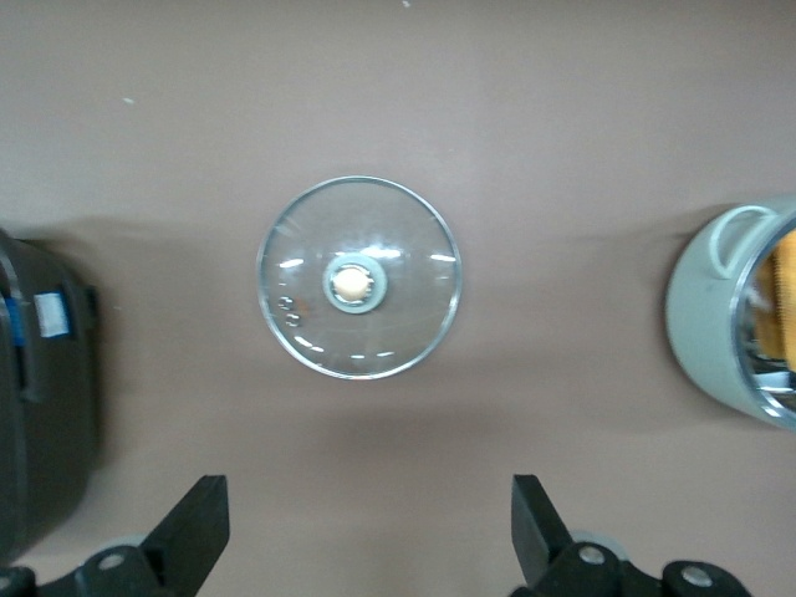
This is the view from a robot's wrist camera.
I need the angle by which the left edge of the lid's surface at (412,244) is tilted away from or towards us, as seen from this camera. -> 0 deg
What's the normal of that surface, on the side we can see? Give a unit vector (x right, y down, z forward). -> [-0.03, 0.09, -1.00]
